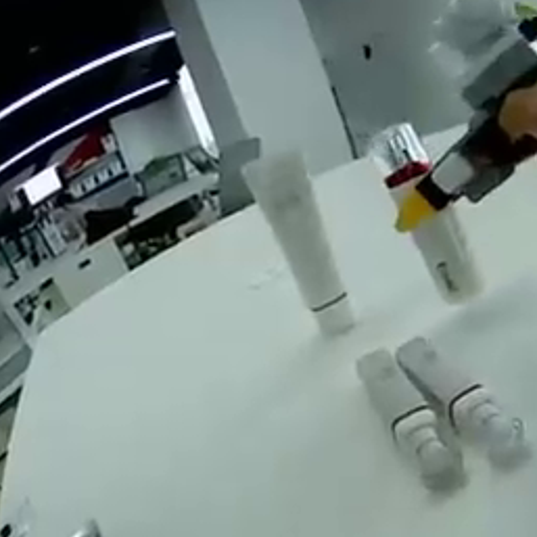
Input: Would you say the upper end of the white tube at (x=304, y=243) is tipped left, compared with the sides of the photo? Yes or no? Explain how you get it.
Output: Ends: upper (x=270, y=155); lower (x=339, y=332)
Result: yes
